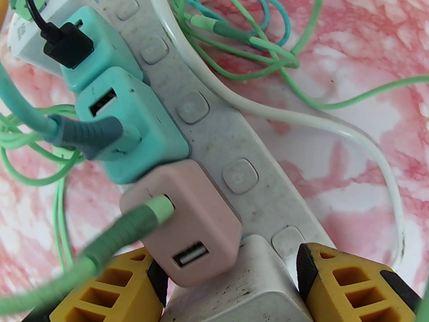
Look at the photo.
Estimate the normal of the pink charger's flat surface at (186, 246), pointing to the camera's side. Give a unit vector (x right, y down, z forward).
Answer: x=0.00, y=0.07, z=-1.00
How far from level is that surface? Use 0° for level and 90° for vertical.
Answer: 9 degrees
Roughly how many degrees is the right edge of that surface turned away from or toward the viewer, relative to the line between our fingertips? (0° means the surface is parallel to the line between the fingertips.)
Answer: 1 degree away from the viewer
